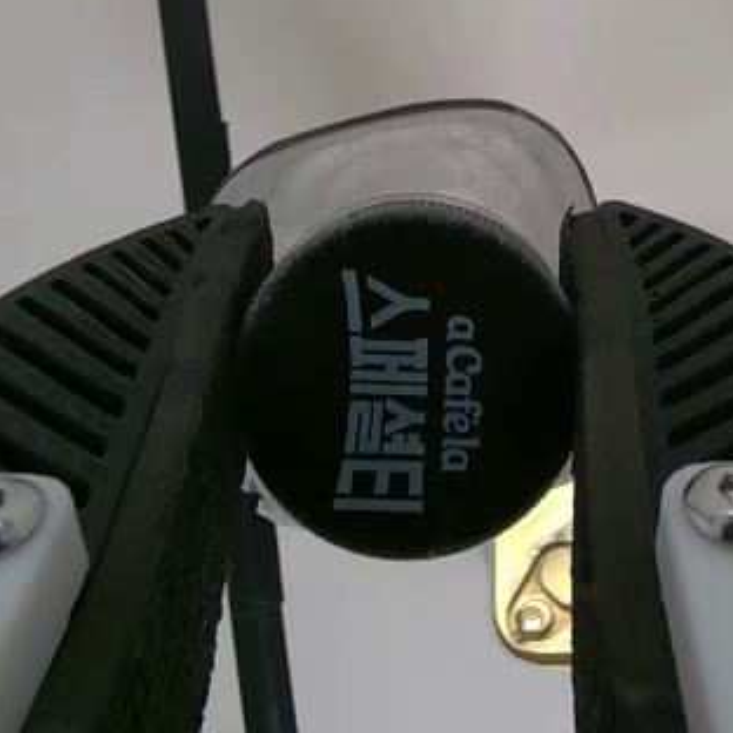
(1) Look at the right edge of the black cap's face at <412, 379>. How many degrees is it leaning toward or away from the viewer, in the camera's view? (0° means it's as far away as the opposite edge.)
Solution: 2 degrees toward
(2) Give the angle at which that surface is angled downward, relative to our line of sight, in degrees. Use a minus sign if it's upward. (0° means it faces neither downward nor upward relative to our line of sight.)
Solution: 20
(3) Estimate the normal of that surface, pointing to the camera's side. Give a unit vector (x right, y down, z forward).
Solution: x=-0.08, y=0.34, z=-0.94
